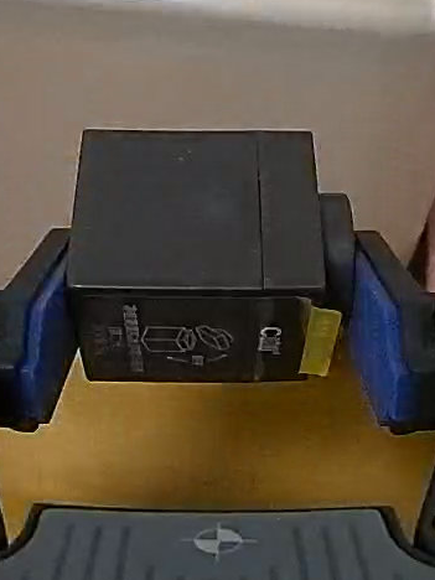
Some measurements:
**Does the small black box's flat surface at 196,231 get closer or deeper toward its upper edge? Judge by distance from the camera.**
deeper

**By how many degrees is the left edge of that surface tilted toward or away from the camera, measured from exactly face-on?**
0 deg

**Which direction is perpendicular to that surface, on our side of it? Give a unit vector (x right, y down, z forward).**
x=0.01, y=-0.54, z=-0.84

